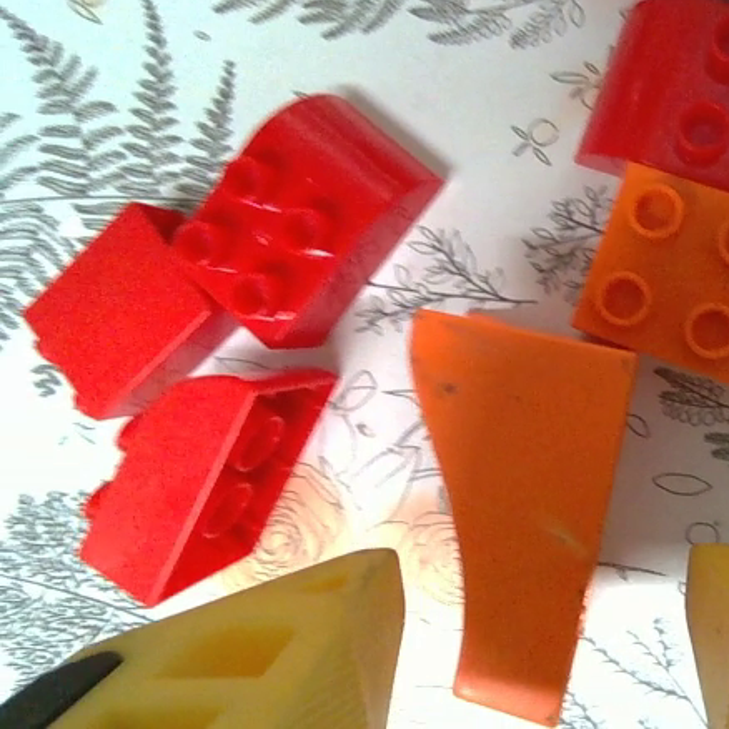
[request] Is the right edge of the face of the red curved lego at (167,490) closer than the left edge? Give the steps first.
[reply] Normal (right, down, forward): x=-0.44, y=0.05, z=-0.90
Result: yes
